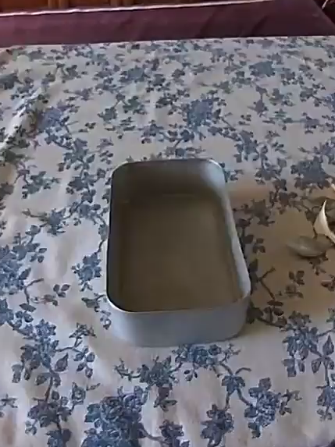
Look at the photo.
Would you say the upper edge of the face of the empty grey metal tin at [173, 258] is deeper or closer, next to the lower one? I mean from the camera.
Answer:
Deeper.
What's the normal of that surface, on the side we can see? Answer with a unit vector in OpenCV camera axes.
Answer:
(-0.04, -0.71, -0.70)
